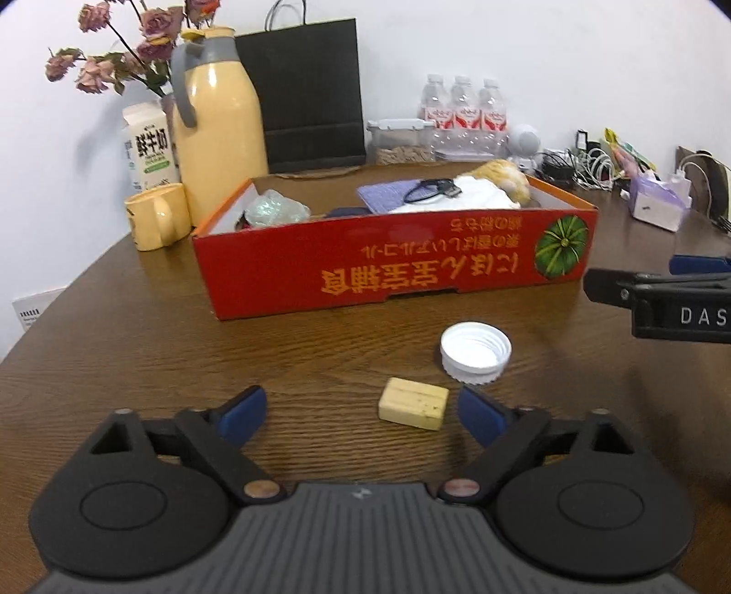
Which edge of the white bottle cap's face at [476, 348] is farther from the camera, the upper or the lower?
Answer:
upper
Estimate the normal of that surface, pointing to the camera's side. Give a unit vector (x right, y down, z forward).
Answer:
(-0.06, -0.82, -0.57)
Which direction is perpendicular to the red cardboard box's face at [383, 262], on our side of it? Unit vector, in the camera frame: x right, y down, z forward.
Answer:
(0.13, 0.55, -0.82)
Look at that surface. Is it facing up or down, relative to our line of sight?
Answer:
down
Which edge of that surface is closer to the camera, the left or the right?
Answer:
left
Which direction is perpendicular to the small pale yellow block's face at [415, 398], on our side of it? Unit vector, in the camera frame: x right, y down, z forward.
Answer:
(-0.07, -0.85, -0.53)
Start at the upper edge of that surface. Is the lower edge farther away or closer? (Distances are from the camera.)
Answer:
closer
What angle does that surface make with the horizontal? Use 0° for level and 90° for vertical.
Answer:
1 deg
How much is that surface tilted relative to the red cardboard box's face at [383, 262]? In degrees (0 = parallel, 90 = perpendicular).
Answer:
88 deg
